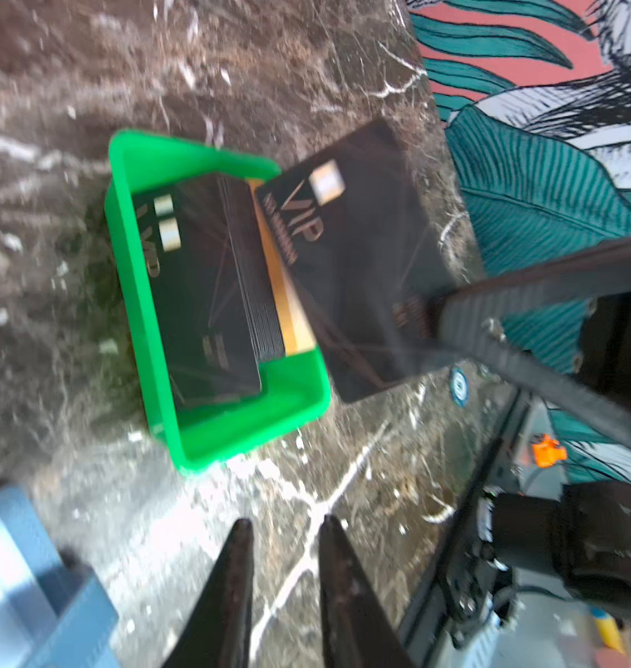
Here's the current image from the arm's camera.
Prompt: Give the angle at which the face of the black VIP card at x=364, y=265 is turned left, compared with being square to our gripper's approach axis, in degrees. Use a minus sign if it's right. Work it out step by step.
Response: Normal (right, down, forward): (-0.12, 0.15, -0.98)
Fingers: (-0.09, -0.47, 0.88)
Result: 13

